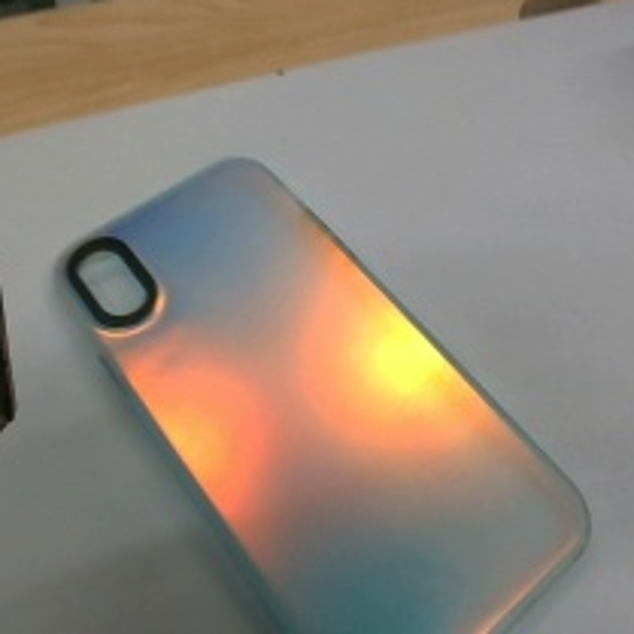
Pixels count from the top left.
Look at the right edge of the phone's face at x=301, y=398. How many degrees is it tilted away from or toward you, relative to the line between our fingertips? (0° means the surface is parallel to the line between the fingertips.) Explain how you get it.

Normal (right, down, forward): (0.09, -0.43, -0.90)
Line between the fingertips: (1.00, 0.00, 0.07)
Result: Away by 2 degrees.

